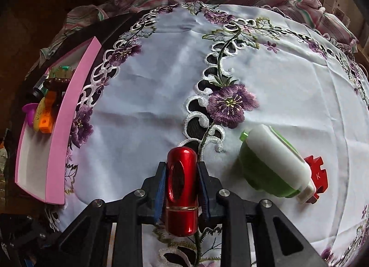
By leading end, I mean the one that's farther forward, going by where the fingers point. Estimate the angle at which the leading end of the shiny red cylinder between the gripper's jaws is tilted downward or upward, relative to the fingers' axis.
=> upward by 52°
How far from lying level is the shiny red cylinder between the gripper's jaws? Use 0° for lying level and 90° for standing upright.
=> 2°
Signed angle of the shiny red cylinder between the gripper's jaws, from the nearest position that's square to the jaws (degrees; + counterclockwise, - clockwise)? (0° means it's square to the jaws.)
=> -1
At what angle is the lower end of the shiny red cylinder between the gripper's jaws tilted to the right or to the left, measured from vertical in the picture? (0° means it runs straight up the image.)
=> to the left by 1°
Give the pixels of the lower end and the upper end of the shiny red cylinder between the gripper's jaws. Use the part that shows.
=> (181, 237) and (182, 146)
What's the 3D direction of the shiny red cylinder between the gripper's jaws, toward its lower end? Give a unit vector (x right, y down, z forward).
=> [-0.01, 0.93, -0.36]
